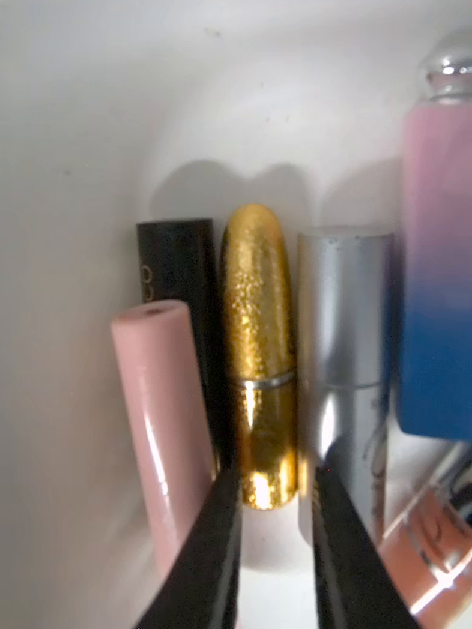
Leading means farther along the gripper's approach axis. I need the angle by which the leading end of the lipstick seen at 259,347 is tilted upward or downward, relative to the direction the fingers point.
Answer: 69° upward
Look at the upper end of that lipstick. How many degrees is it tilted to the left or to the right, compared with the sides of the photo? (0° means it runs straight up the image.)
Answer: 4° to the left
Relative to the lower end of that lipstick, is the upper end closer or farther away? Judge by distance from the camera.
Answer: closer
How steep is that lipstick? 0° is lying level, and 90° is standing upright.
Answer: 3°
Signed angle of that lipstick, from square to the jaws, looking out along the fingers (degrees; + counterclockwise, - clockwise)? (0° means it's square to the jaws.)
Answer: 4
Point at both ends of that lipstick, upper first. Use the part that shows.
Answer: 250,204 and 269,509
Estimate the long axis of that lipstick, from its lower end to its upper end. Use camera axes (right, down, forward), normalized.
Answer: (-0.08, -0.98, -0.20)
